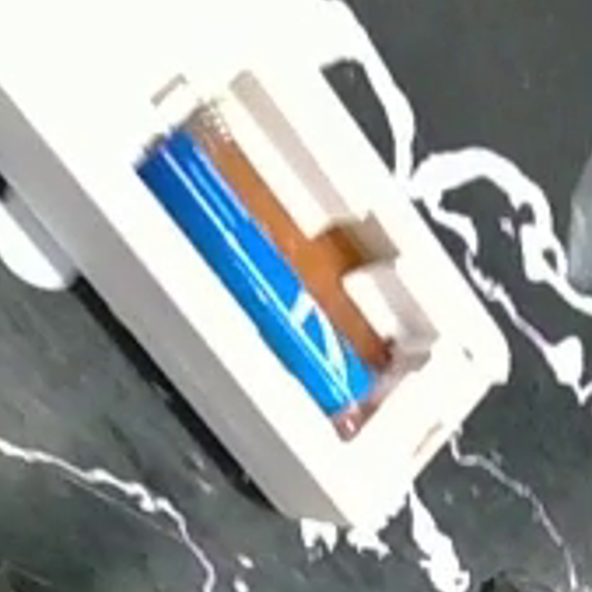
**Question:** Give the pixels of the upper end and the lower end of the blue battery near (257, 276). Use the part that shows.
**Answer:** (155, 144) and (356, 405)

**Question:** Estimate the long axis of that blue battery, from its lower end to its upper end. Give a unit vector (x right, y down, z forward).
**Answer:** x=-0.58, y=-0.76, z=-0.29

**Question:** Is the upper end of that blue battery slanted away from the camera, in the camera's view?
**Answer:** no

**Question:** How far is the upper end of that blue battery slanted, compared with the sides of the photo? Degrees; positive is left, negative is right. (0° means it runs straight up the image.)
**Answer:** 38

